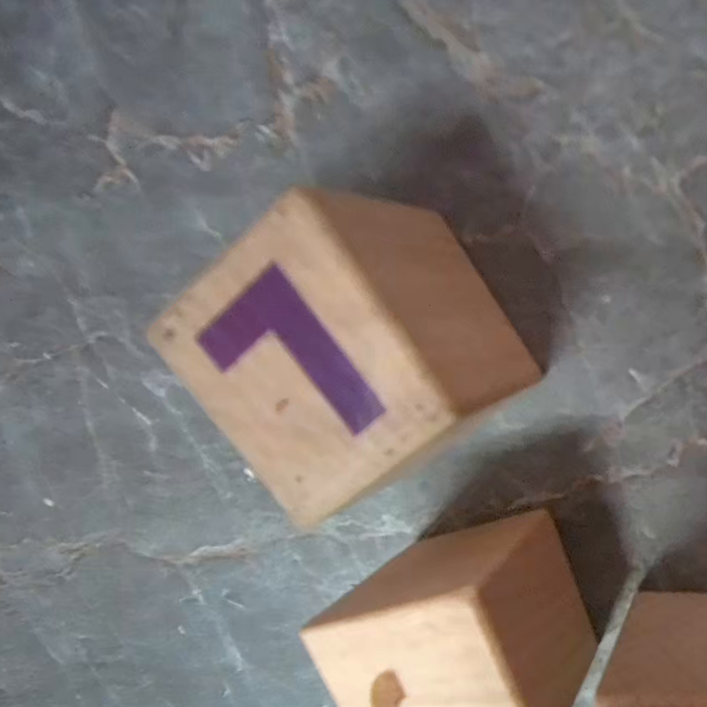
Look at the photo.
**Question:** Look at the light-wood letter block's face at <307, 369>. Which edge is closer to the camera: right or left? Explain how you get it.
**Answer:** Normal (right, down, forward): x=-0.59, y=0.15, z=-0.80
Result: Right.

